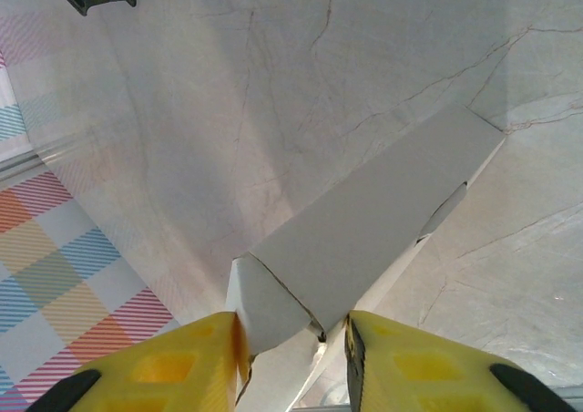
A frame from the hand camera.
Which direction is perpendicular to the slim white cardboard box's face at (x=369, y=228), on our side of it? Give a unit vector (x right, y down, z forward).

[0.16, -0.62, -0.77]

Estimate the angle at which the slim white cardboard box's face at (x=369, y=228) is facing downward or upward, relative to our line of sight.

38 degrees up.

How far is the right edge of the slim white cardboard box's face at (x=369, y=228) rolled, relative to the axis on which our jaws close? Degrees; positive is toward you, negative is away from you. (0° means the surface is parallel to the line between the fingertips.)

-10

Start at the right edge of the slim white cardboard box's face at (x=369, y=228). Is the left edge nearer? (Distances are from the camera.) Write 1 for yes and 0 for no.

1

